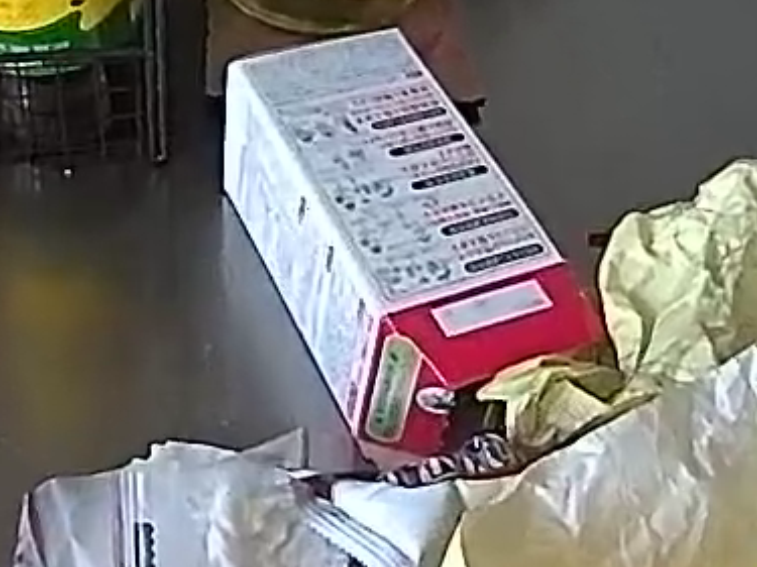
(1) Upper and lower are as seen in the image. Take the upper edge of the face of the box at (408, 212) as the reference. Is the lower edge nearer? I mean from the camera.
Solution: Yes
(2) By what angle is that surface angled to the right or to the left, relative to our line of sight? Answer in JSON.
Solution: {"direction": "right", "degrees": 10}
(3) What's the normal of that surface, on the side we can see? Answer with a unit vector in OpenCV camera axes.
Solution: x=0.11, y=-0.64, z=-0.76
